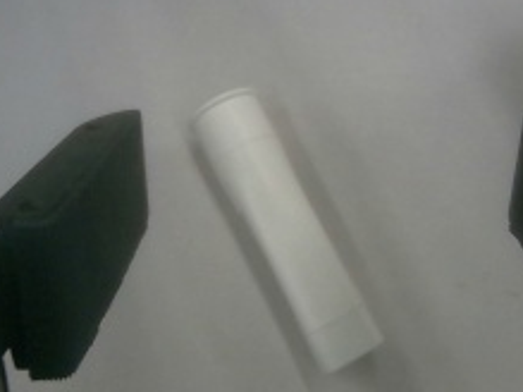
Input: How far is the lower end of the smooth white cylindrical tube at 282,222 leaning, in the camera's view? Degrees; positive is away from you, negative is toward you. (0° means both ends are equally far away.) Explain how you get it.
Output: Ends: lower 357,358; upper 216,98
Axis, upper to lower (right, down, forward): [0.47, 0.86, -0.18]
Result: -7
